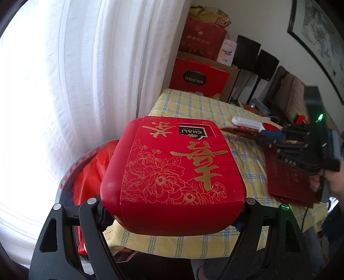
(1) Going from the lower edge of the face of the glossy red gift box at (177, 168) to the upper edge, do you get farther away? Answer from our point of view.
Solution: Yes.
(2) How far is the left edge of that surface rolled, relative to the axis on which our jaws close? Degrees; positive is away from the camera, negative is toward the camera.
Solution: -3
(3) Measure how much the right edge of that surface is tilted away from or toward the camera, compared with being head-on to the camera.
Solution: 7° away from the camera.
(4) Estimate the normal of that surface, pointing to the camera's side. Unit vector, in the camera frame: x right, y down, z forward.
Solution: (0.07, -0.72, -0.69)
